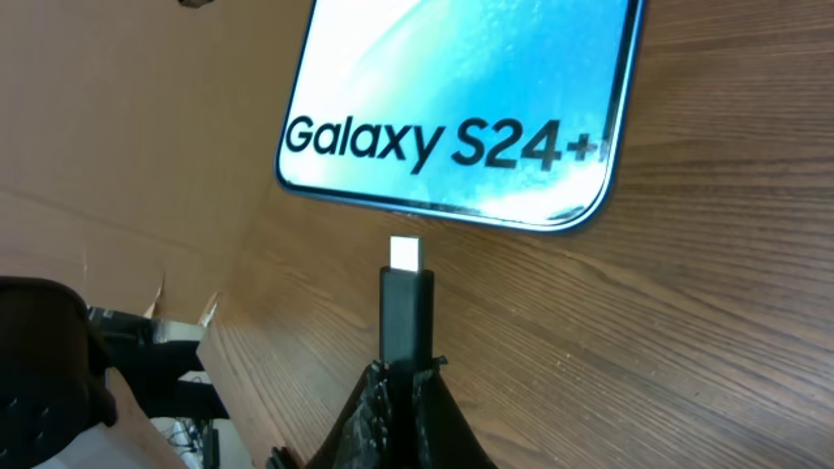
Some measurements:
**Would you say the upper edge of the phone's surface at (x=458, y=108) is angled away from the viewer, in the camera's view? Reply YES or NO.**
YES

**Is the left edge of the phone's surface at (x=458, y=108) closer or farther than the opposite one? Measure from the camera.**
farther

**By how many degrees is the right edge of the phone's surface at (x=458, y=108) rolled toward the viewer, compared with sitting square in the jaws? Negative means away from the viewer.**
27

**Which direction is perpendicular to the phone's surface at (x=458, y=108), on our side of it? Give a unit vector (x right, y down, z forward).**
[-0.45, -0.17, -0.87]

